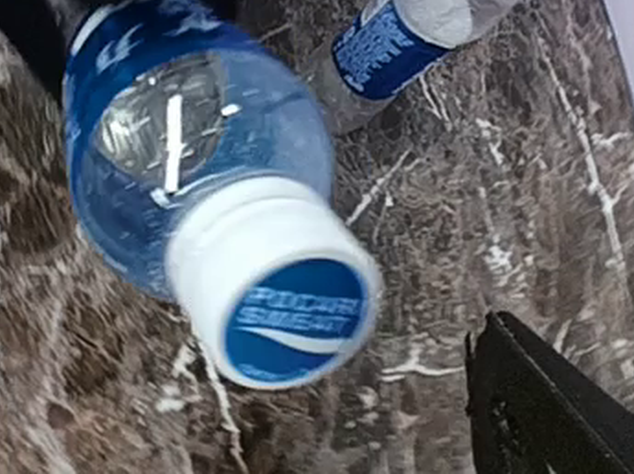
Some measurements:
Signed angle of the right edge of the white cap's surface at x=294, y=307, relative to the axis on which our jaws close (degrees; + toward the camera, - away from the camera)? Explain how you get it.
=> Normal (right, down, forward): [0.44, 0.45, -0.78]
Line between the fingertips: [0.99, -0.03, 0.12]
Result: -19
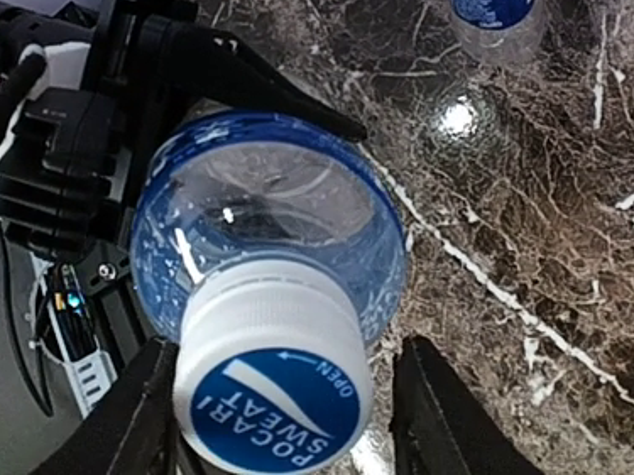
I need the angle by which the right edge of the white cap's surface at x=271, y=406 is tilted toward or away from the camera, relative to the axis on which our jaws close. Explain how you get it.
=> Normal (right, down, forward): [0.10, 0.37, -0.93]
Line between the fingertips: [1.00, -0.01, 0.04]
Result: 3° away from the camera
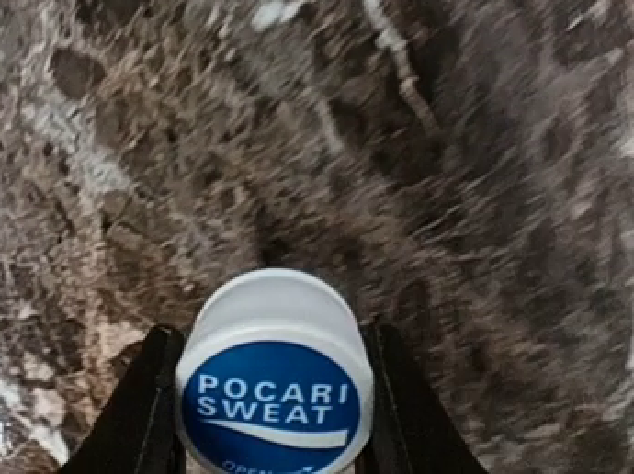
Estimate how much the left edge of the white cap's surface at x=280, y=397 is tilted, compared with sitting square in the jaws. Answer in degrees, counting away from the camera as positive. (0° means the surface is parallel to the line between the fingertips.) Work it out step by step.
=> Normal (right, down, forward): [0.01, 0.23, -0.97]
Line between the fingertips: [1.00, -0.02, 0.06]
Result: 3
